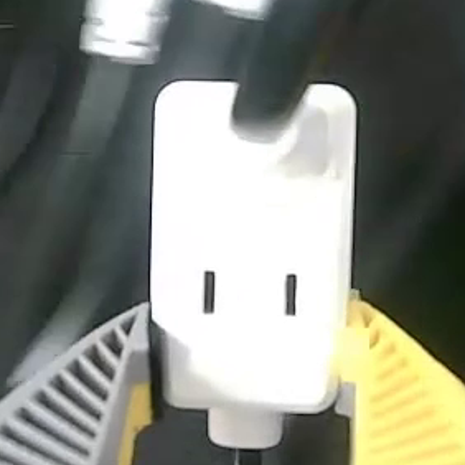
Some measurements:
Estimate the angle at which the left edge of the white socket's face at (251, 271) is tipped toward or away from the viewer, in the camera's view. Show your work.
Normal (right, down, forward): [-0.11, 0.09, -0.99]
Result: away by 5°

